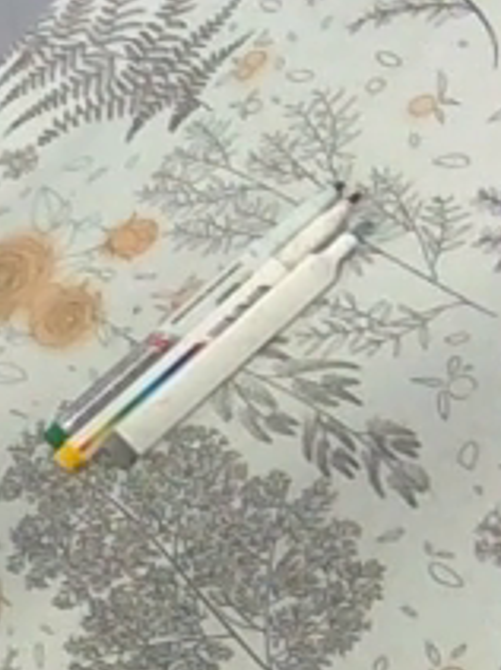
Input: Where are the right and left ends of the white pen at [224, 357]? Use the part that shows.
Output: [355, 238] and [101, 467]
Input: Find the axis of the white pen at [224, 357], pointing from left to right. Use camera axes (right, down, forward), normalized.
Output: (0.72, -0.69, 0.13)
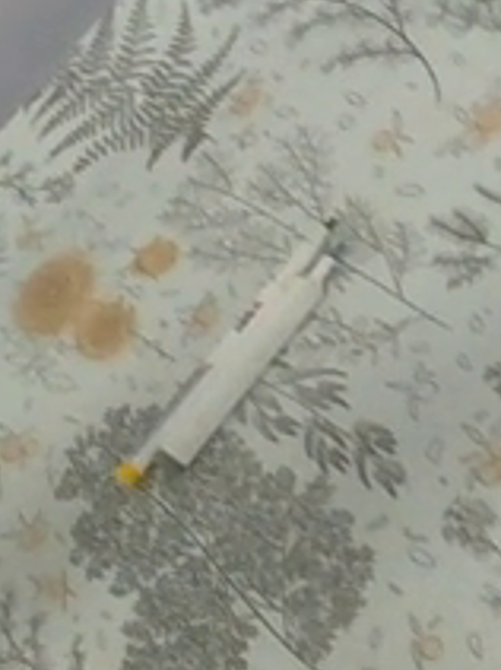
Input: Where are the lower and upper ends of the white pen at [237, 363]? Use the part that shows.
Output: [130, 491] and [347, 230]
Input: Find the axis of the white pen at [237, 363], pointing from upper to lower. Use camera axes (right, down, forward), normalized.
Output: (-0.62, 0.78, -0.09)
